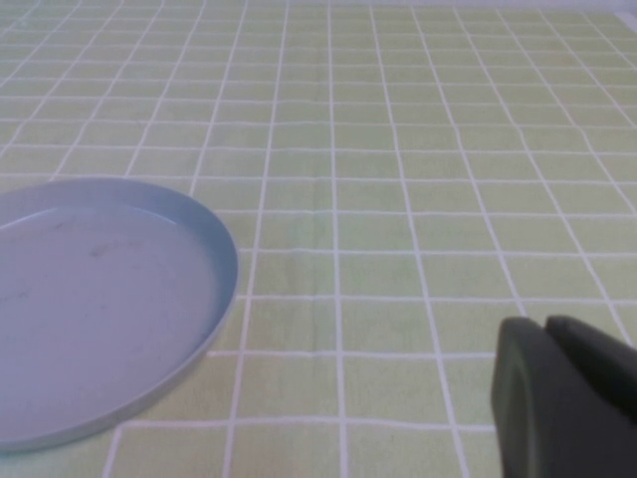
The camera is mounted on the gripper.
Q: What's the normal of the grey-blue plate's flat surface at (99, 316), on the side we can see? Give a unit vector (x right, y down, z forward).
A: [0.01, -0.78, -0.63]
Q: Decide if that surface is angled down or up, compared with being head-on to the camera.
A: Up
